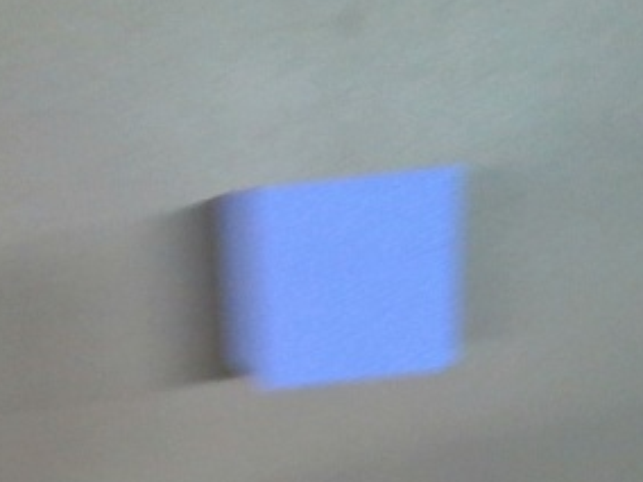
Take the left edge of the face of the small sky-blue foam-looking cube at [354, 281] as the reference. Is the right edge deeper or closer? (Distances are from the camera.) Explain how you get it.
Normal (right, down, forward): x=0.26, y=0.03, z=-0.97
Result: Deeper

